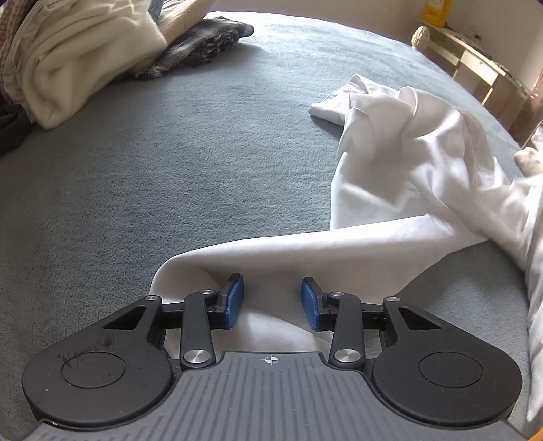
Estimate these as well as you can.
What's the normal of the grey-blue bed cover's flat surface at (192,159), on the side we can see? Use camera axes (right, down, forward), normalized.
x=0.14, y=-0.56, z=-0.82
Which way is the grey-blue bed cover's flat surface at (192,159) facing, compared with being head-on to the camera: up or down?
up
